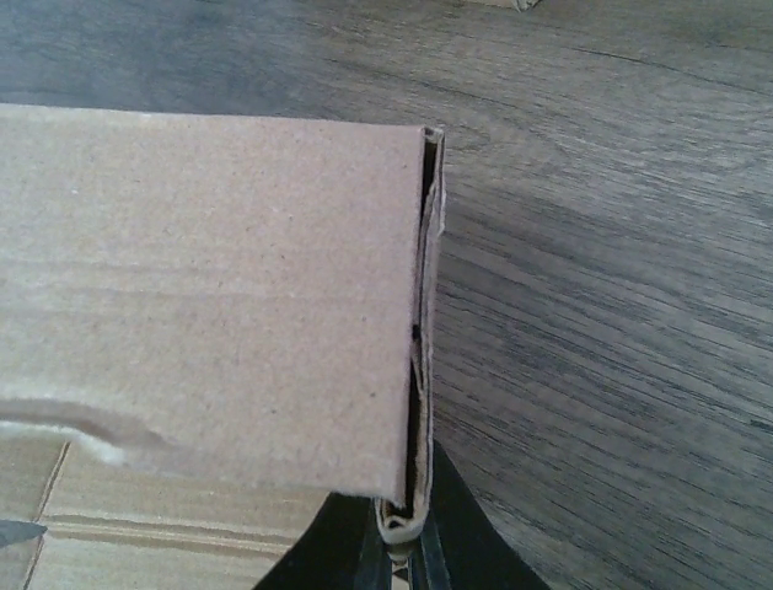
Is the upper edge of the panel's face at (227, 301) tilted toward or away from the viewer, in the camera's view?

away

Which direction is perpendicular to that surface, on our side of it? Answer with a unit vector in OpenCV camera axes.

(-0.02, -0.53, -0.85)

